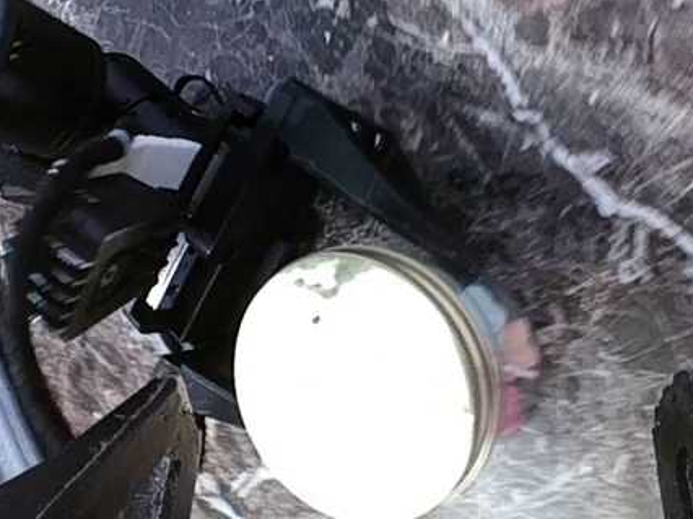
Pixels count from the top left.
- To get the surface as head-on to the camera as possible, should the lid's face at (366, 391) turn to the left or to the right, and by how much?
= turn it 35° right
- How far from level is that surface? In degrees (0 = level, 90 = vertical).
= 5°
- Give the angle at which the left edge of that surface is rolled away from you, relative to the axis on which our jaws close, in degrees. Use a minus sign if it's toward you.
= 28
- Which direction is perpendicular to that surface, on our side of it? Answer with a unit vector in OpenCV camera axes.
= [-0.60, -0.02, -0.80]
